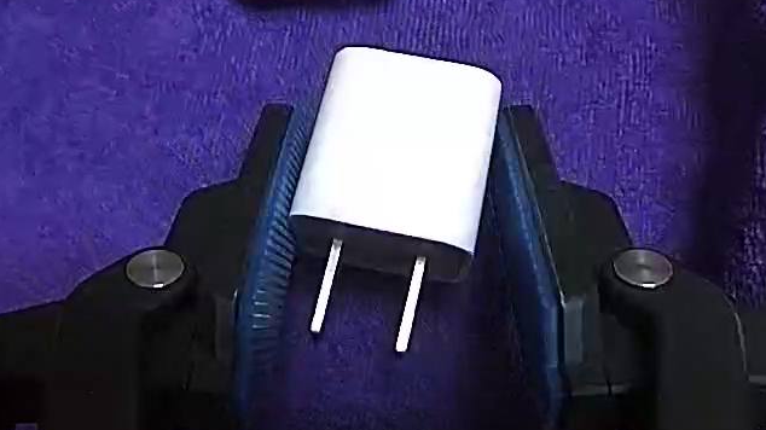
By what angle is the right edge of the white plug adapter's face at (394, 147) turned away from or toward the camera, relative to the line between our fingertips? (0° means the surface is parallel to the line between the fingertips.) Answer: Toward by 1°
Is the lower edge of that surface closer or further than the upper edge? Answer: Closer
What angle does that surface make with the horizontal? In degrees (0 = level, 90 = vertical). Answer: 3°
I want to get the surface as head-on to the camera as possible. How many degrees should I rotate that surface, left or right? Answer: Turn it right by 1°
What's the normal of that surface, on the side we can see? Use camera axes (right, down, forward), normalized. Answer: [-0.03, -0.21, -0.98]
